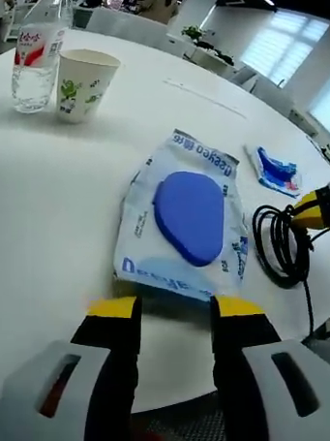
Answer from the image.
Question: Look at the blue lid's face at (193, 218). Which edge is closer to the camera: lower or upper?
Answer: Lower

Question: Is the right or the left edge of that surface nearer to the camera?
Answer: Left

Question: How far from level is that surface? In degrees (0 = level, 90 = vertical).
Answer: 2 degrees

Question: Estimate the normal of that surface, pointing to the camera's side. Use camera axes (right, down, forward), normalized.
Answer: x=0.41, y=-0.51, z=-0.75

